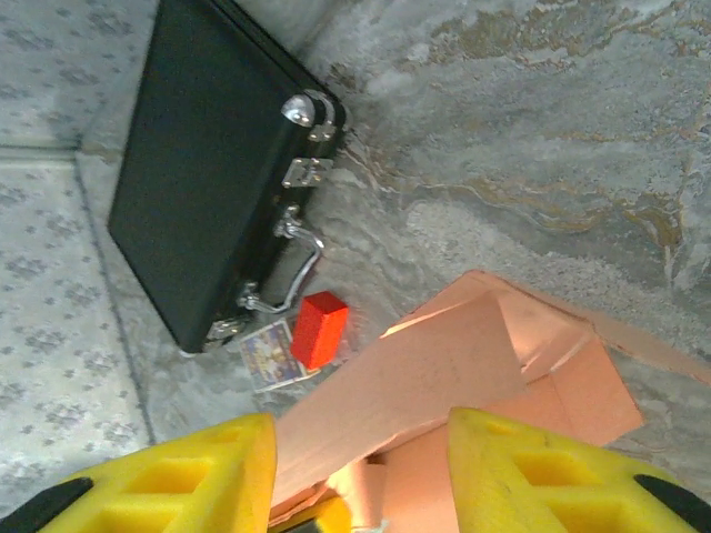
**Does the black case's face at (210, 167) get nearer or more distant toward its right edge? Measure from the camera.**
Nearer

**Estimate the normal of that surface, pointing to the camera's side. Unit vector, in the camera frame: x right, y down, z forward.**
(-0.62, 0.16, -0.77)

